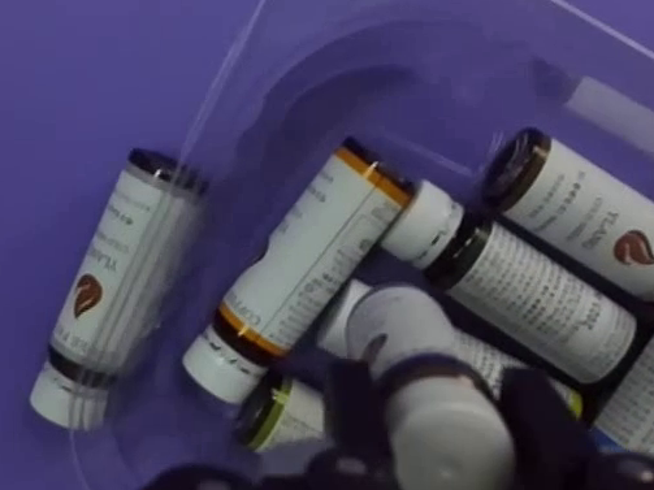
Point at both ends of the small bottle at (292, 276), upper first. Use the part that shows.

(381, 161) and (205, 390)

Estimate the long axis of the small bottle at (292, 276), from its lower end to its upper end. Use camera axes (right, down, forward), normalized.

x=0.61, y=-0.78, z=-0.13

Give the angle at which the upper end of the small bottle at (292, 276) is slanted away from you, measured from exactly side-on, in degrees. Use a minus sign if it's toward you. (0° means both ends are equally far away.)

-10

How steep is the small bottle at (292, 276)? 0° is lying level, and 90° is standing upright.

2 deg.

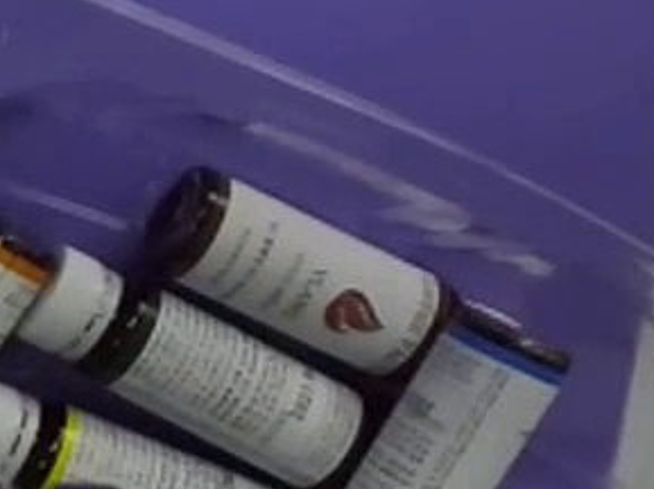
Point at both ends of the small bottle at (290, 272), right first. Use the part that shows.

(429, 343) and (157, 205)

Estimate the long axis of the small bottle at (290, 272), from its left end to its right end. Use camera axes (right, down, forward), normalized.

x=0.81, y=0.46, z=0.36

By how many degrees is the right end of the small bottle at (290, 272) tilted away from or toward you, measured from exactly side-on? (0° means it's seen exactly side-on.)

21 deg away.

